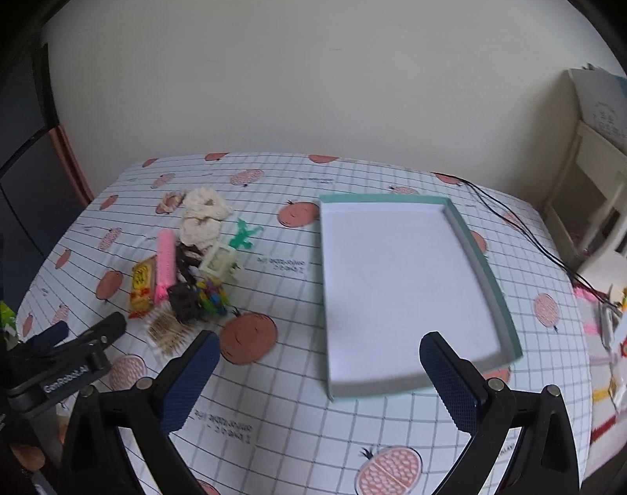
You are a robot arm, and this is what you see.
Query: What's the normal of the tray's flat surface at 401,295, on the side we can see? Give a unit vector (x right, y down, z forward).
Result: x=-0.04, y=-0.67, z=-0.74
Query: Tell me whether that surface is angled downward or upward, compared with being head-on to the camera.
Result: Up.
